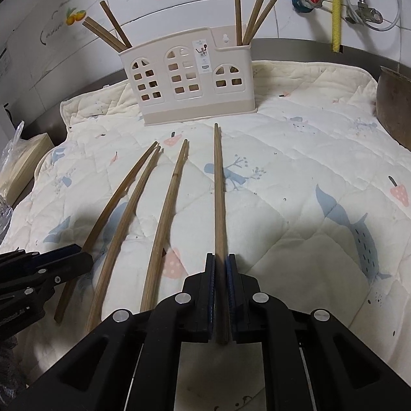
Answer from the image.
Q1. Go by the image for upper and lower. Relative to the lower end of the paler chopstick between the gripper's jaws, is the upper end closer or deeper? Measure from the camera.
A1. Deeper.

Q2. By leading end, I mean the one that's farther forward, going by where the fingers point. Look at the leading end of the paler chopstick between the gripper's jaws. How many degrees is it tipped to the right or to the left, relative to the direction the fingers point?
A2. 1 deg left.

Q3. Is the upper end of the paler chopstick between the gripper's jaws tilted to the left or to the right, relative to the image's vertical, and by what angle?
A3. 1 deg left.

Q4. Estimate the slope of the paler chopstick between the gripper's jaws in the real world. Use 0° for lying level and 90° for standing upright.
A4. 0 deg.

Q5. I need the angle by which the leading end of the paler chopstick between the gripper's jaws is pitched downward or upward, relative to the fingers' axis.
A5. 35 deg up.

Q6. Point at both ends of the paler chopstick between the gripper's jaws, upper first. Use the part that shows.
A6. column 217, row 123 and column 222, row 344

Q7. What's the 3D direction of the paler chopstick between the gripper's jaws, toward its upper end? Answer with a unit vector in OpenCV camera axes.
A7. (0.03, -0.75, 0.66)

